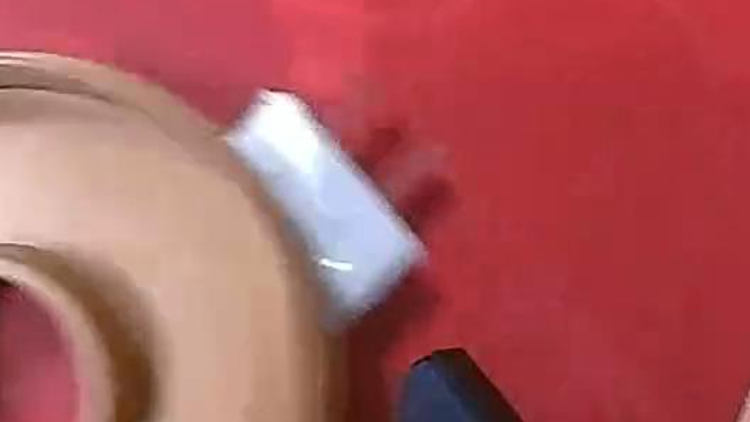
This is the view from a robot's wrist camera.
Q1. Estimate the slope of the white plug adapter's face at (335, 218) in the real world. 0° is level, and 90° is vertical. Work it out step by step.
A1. Normal (right, down, forward): x=0.22, y=-0.08, z=-0.97
Up: x=0.37, y=-0.15, z=-0.92
Result: 10°

